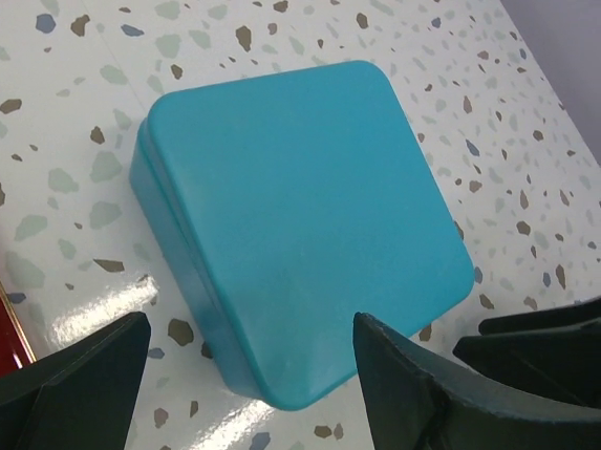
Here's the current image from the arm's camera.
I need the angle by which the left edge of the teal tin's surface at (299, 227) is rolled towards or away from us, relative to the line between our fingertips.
24° towards us
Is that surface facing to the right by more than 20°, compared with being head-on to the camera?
yes
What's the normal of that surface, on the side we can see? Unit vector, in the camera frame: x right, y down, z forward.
x=0.48, y=-0.25, z=-0.84
